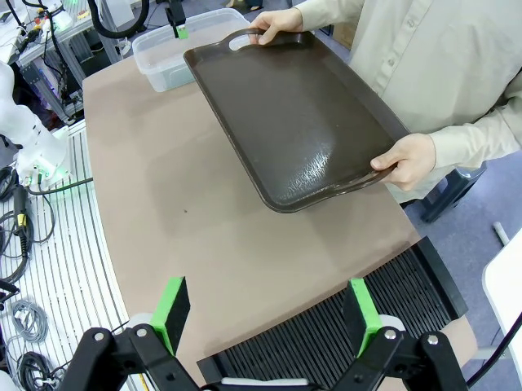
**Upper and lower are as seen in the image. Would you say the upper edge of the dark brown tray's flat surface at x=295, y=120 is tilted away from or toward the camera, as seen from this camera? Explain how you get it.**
Normal (right, down, forward): [0.04, -0.44, -0.90]
Result: Away.

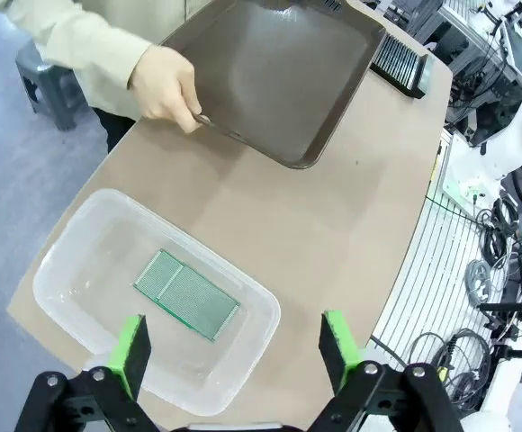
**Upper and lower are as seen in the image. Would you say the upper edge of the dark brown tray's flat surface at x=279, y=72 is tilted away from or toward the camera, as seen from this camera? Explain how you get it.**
Normal (right, down, forward): [0.15, -0.27, -0.95]
Result: Away.

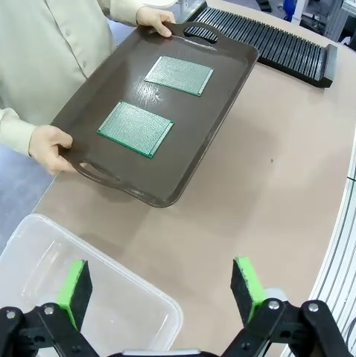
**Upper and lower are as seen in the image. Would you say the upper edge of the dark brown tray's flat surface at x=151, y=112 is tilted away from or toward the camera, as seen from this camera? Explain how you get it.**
Normal (right, down, forward): [-0.10, -0.38, -0.92]
Result: Away.

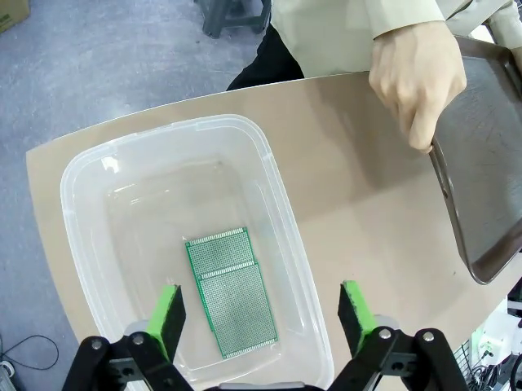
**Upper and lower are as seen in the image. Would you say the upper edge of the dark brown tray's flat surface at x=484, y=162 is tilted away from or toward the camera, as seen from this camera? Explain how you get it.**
Normal (right, down, forward): [0.25, -0.18, -0.95]
Result: Away.

